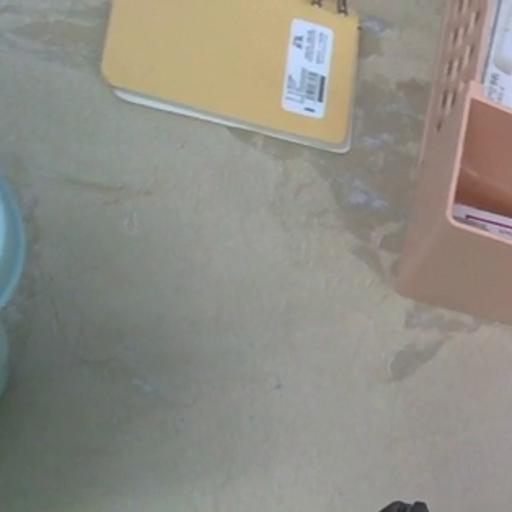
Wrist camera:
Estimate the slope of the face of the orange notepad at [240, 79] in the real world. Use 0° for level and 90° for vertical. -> 5 deg
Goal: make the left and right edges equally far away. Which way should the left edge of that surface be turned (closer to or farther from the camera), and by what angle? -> turn it farther from the camera by 3 deg
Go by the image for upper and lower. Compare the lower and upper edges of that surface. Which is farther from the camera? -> upper
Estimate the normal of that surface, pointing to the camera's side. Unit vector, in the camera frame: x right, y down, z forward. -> (0.03, -0.31, -0.95)
